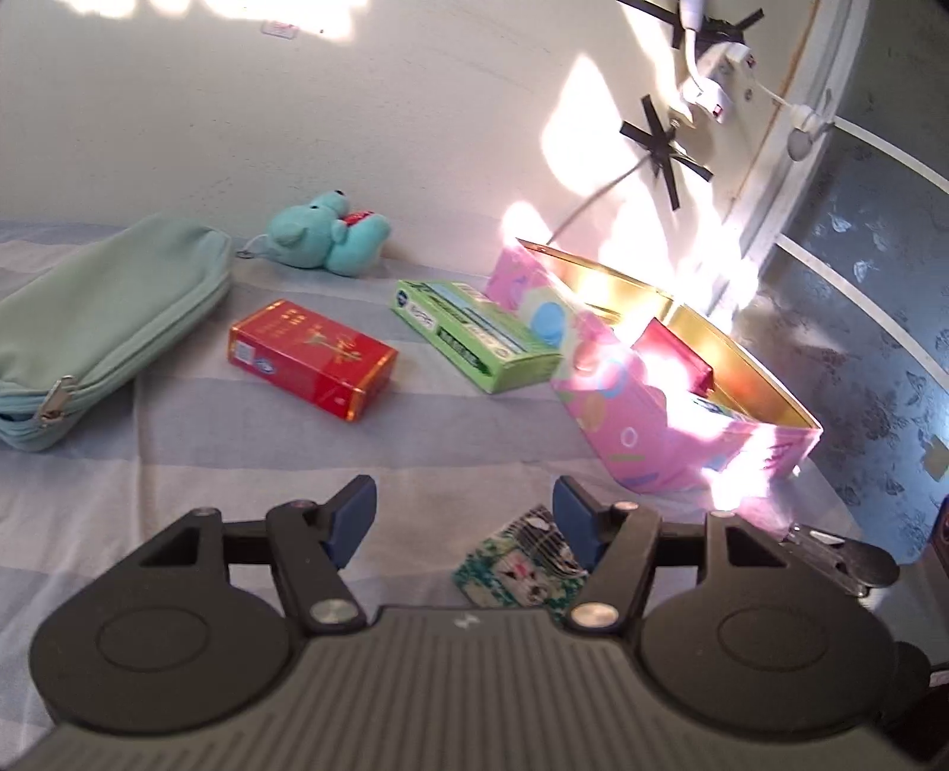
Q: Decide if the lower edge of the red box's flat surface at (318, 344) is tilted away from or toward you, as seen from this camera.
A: Toward.
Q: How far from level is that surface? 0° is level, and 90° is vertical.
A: 0°.
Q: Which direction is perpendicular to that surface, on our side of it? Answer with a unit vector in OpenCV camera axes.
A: (0.36, -0.78, -0.51)
